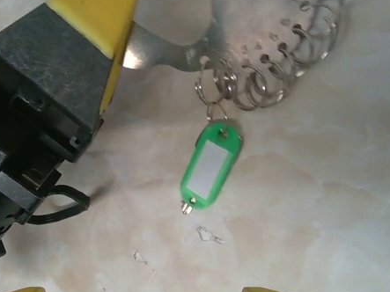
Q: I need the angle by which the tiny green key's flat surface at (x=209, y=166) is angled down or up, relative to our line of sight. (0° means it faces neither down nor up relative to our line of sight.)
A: 0°.
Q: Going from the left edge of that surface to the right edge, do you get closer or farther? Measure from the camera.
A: Closer.
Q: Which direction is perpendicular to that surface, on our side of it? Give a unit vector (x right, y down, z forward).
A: x=-0.52, y=-0.05, z=-0.85
